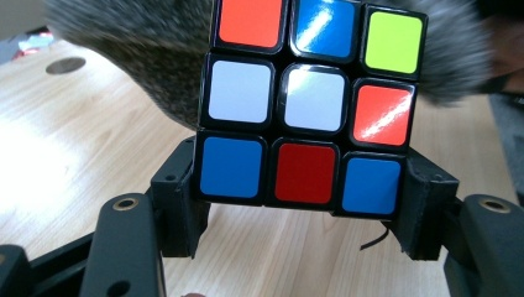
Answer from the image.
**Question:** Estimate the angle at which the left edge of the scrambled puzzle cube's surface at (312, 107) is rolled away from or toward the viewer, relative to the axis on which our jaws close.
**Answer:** toward the viewer by 3°

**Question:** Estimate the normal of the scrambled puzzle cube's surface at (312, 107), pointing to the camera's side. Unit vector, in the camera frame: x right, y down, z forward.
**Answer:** x=0.06, y=0.14, z=-0.99

